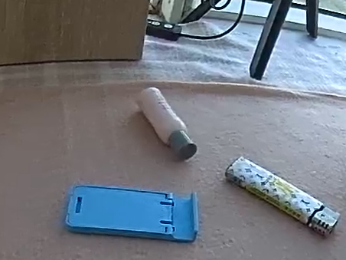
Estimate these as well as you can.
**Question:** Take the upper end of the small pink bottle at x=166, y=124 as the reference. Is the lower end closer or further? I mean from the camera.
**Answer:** Closer.

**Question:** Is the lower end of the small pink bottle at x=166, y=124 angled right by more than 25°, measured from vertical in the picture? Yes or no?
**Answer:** Yes.

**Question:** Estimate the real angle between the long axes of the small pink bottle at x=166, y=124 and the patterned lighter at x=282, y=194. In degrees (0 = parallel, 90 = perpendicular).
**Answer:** 27°.

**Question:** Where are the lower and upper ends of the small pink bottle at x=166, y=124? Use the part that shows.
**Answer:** x=190, y=158 and x=142, y=90

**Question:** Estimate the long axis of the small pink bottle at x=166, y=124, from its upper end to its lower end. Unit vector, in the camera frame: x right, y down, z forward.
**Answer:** [0.45, 0.64, -0.63]

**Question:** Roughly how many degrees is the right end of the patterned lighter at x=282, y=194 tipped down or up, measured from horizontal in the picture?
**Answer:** 31° down.

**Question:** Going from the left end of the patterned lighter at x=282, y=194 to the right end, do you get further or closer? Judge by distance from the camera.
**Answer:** Closer.

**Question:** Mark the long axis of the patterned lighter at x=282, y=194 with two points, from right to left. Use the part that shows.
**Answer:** x=335, y=227 and x=229, y=163

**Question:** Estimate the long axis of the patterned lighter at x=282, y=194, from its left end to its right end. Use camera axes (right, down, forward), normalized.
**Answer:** [0.80, 0.44, -0.40]

